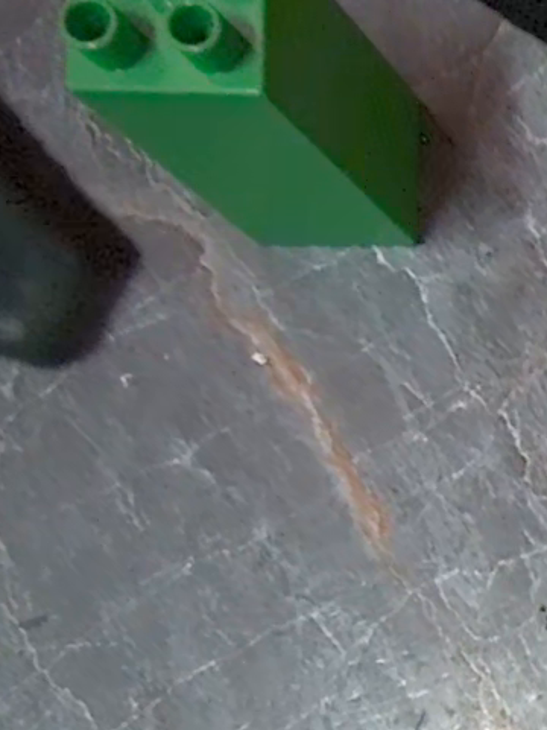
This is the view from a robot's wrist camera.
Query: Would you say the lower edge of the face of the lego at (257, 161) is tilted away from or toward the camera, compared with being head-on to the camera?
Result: Away.
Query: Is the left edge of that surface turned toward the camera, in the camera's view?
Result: No.
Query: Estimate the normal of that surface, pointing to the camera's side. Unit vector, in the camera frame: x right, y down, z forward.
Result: [-0.13, 0.90, -0.42]
